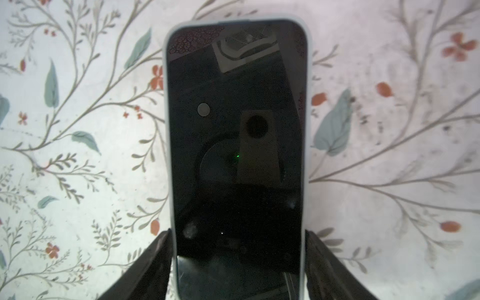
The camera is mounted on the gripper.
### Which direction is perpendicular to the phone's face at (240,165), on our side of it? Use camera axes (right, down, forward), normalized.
(-0.13, 0.09, -0.99)

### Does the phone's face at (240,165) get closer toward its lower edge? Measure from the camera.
No

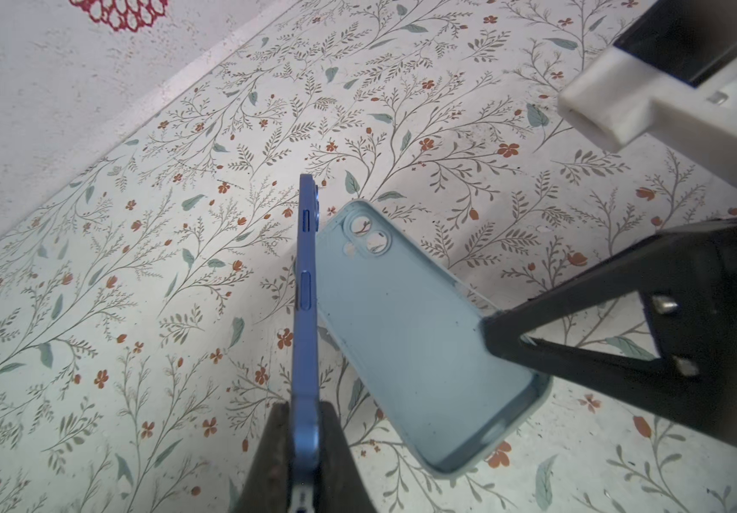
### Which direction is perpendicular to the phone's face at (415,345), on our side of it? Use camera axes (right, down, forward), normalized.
(0.12, -0.43, -0.90)

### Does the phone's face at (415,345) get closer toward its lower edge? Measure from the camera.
Yes

